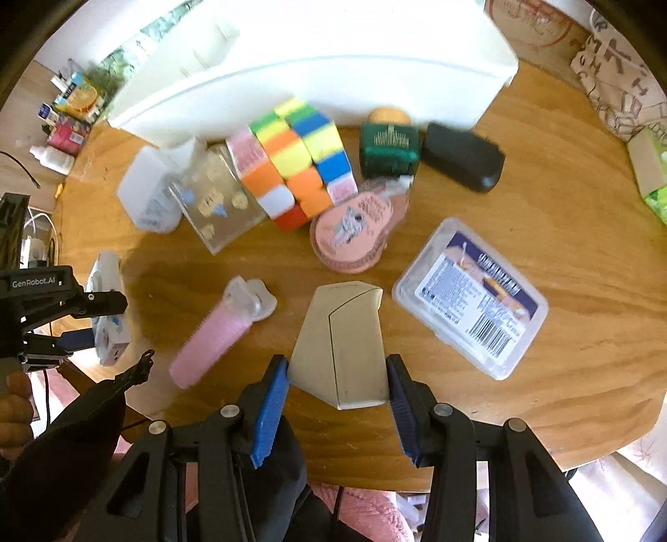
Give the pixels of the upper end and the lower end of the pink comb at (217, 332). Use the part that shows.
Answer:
(263, 282) and (175, 384)
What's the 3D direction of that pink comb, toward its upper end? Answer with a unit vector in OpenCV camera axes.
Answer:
x=0.72, y=-0.69, z=-0.04
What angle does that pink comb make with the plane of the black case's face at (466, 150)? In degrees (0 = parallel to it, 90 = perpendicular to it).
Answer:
3 deg.
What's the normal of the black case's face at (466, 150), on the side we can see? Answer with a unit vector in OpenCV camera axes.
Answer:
x=-0.20, y=-0.07, z=-0.98
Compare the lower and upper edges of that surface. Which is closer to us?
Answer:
Lower.
